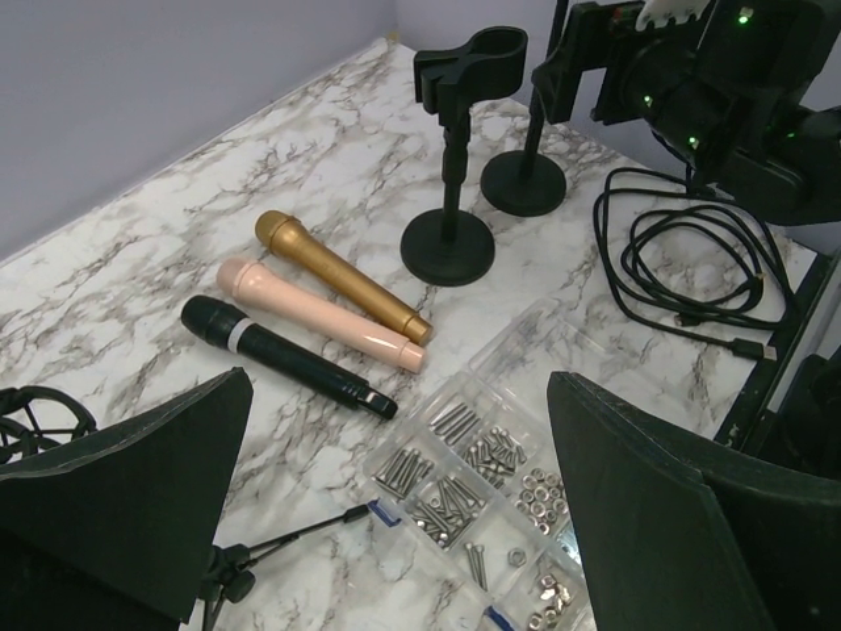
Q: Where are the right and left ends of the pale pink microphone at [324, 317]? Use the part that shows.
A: [423, 363] and [219, 269]
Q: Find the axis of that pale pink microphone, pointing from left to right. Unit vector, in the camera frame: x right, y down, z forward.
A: (0.90, 0.40, -0.17)
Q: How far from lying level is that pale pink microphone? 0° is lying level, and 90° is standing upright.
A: 4°
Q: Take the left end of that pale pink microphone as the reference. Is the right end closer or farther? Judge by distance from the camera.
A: closer
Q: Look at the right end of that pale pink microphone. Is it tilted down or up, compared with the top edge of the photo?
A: down
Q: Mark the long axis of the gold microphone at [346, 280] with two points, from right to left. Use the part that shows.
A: [428, 339] and [260, 216]
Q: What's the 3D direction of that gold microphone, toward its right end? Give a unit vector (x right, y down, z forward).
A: (0.78, 0.56, -0.26)
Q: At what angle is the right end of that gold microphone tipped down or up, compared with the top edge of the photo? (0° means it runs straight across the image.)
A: 36° down
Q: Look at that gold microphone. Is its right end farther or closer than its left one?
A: closer
